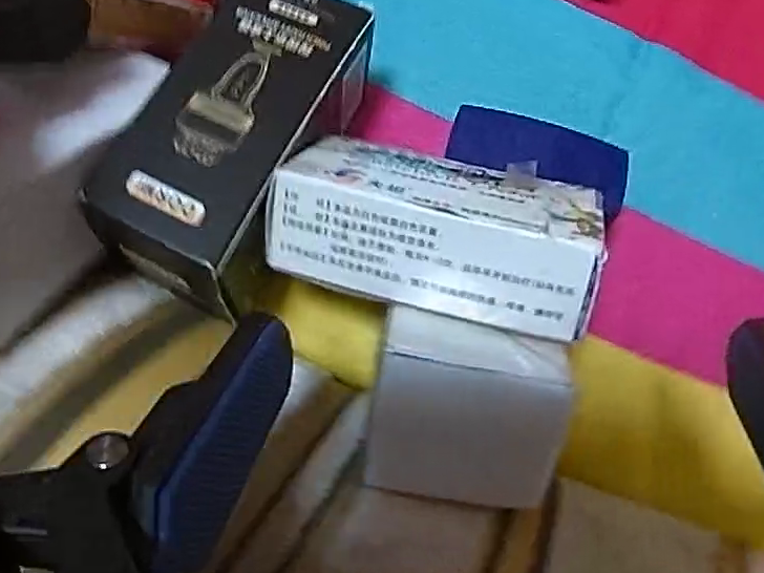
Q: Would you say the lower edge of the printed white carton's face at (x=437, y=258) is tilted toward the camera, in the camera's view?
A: no
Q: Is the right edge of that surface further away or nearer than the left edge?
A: nearer
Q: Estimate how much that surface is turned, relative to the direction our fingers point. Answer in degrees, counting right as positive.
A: -5
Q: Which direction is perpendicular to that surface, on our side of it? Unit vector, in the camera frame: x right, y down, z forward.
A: (-0.26, 0.40, -0.88)
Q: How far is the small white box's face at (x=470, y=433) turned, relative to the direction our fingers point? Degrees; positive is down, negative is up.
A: -7
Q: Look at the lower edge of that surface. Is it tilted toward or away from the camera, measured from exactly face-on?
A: away
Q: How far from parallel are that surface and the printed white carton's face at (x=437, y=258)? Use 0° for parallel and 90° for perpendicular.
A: 10 degrees
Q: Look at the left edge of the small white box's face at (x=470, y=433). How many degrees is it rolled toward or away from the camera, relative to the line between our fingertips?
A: 5 degrees toward
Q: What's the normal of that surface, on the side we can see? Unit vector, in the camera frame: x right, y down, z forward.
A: (-0.10, 0.35, -0.93)
